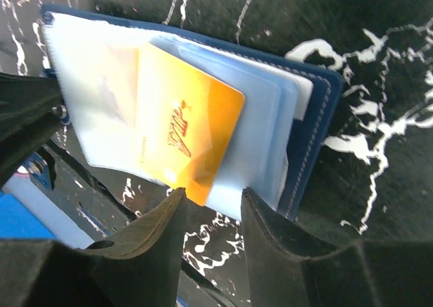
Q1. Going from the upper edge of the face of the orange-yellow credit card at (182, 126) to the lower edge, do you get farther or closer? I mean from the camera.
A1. farther

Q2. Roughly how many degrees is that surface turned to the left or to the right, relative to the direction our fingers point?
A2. left by 28°

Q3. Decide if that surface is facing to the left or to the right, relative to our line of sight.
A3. left

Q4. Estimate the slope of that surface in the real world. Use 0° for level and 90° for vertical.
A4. 6°

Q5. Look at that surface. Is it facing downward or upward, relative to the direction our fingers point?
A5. up

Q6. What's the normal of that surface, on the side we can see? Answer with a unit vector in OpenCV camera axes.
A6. x=-0.45, y=0.51, z=-0.74

